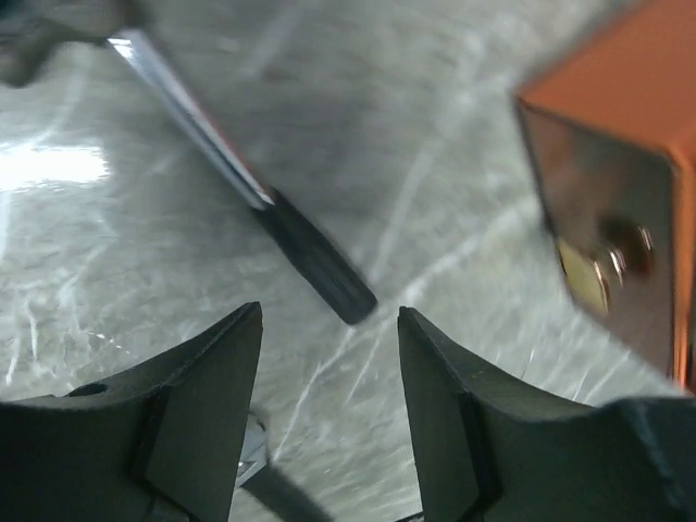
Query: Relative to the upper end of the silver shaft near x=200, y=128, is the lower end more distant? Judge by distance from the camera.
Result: yep
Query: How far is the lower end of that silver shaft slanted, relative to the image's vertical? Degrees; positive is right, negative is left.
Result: 38
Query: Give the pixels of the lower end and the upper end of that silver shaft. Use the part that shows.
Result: x=265, y=210 and x=122, y=29
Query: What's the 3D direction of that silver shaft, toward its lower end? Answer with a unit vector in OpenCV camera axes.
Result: x=0.43, y=0.62, z=0.66
